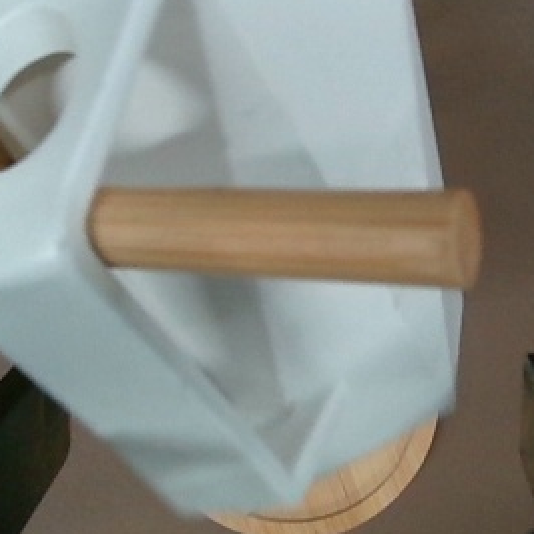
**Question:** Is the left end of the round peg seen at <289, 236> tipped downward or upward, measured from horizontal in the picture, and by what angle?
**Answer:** 2 deg upward

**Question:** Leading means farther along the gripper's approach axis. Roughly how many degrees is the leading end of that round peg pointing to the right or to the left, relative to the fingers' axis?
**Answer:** 65 deg to the left

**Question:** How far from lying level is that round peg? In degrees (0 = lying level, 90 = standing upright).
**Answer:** 23 deg

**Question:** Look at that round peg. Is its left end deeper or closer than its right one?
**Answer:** deeper

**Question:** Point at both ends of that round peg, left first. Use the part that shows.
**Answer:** <89, 228> and <483, 243>

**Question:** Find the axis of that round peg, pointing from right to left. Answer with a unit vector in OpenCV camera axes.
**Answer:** [-0.86, -0.06, 0.51]

